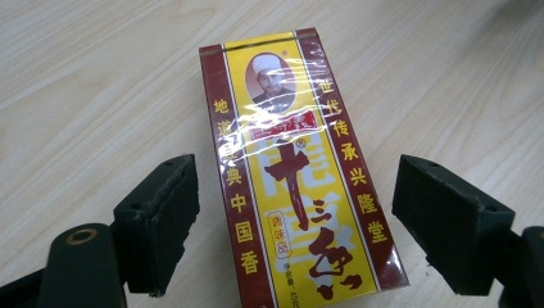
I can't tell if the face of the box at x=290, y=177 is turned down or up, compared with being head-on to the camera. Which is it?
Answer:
Up.
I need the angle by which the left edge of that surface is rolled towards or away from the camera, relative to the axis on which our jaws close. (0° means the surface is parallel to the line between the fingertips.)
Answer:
0°.
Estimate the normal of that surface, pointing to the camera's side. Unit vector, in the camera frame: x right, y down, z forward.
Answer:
x=0.00, y=-0.37, z=-0.93
